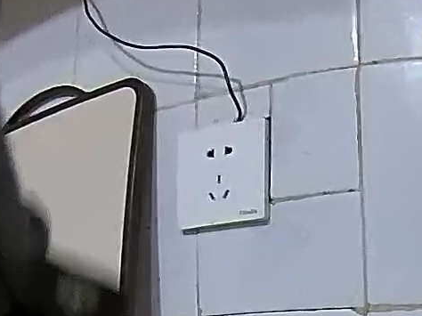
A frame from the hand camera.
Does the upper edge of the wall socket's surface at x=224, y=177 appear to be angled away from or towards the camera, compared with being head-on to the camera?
away
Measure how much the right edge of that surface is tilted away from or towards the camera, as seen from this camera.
31 degrees towards
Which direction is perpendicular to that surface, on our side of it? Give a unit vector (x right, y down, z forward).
[-0.53, -0.19, -0.83]
